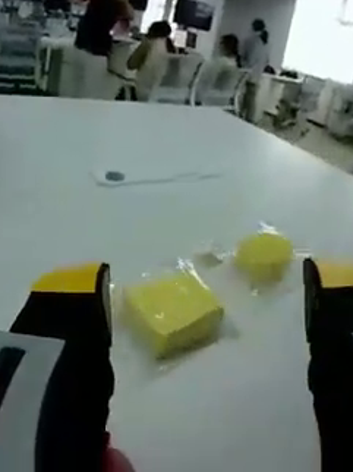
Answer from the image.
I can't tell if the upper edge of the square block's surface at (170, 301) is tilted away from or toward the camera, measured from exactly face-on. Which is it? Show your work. Normal (right, down, forward): (0.14, -0.79, -0.59)
Result: Away.
